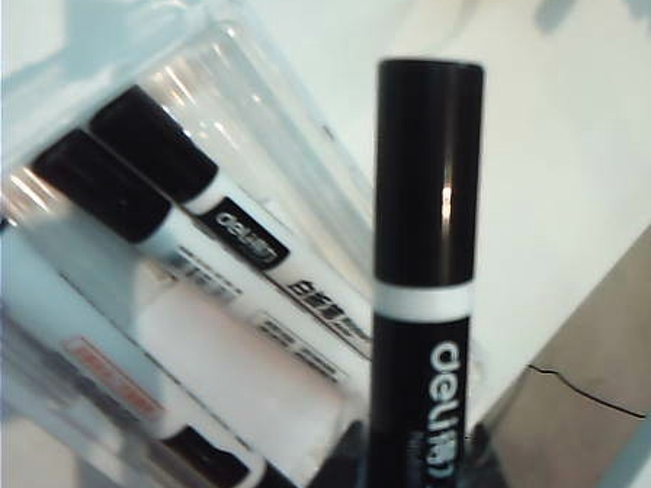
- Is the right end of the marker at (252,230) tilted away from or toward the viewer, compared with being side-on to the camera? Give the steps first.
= Ends: right (382,341); left (105,106)
Axis, left to right (right, down, forward): [0.61, 0.58, 0.53]
Result: Away
